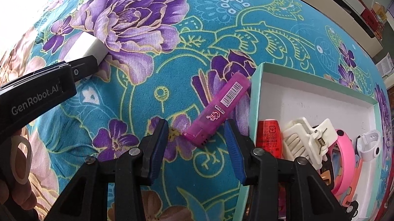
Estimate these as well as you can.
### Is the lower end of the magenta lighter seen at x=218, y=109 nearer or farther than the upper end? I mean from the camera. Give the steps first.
Ends: lower x=191, y=142; upper x=244, y=76
Axis, upper to lower (right, down, forward): (-0.64, 0.73, -0.25)
Result: Nearer.

